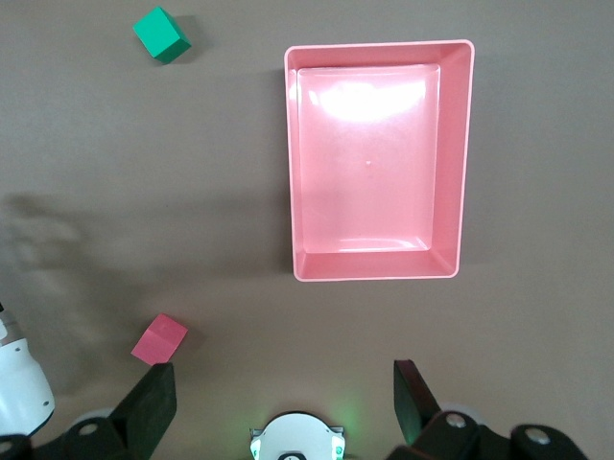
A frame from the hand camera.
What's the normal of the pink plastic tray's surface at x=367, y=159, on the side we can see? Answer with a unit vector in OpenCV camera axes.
x=-0.02, y=0.27, z=-0.96
